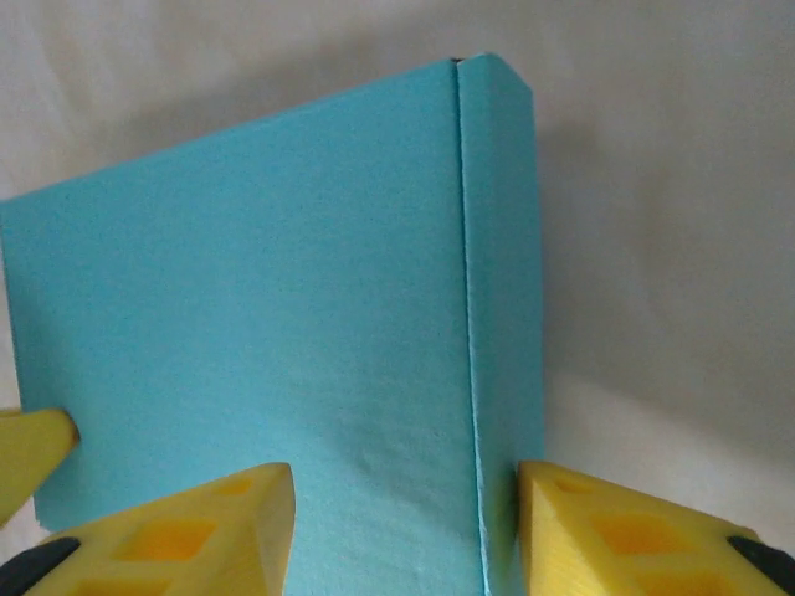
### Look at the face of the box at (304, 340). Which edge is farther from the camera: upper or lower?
Lower

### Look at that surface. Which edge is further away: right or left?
Left

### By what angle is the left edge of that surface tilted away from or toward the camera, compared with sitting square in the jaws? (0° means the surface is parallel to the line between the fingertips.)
33° away

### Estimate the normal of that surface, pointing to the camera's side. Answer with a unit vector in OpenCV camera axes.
x=-0.54, y=0.10, z=-0.84

